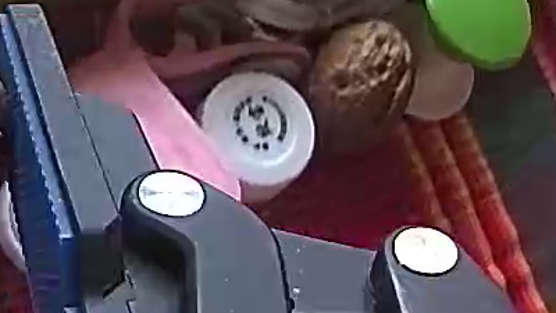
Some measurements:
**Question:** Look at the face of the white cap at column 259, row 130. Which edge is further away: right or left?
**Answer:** Right

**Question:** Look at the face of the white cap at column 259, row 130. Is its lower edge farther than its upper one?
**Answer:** No

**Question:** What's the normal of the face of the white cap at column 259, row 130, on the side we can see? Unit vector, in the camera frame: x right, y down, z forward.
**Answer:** x=0.44, y=-0.36, z=-0.82

